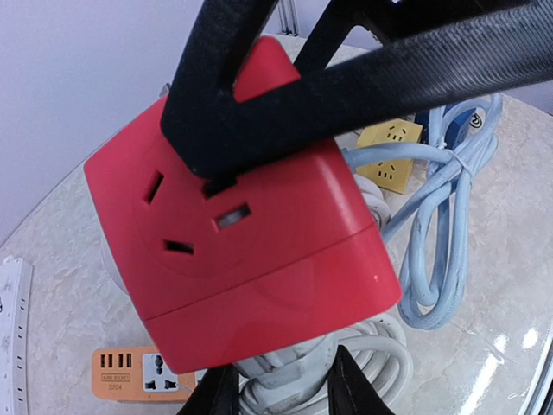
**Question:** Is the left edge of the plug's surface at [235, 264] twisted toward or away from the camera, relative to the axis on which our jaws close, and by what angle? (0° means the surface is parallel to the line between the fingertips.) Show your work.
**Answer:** Normal (right, down, forward): x=-0.24, y=0.10, z=-0.97
Line between the fingertips: x=1.00, y=-0.02, z=-0.01
Result: Away from the camera by 14 degrees.

